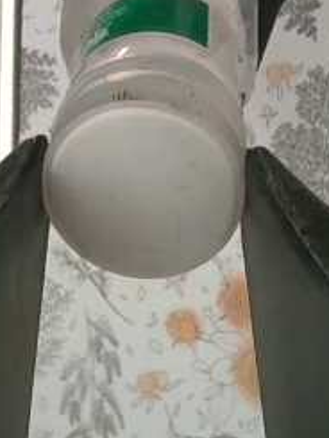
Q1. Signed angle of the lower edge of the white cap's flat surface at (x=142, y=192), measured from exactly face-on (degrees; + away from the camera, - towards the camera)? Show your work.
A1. Normal (right, down, forward): (-0.05, 0.55, -0.84)
Result: 31

